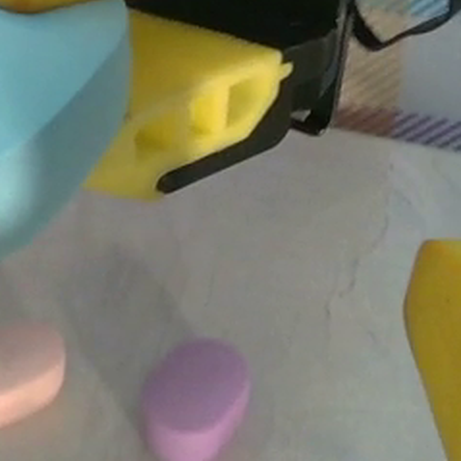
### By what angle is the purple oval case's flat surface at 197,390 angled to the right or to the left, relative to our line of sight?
5 deg to the right

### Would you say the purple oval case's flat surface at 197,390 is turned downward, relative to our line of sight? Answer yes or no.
no

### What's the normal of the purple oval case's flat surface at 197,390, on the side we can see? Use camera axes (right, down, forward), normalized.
x=0.07, y=-0.78, z=-0.62

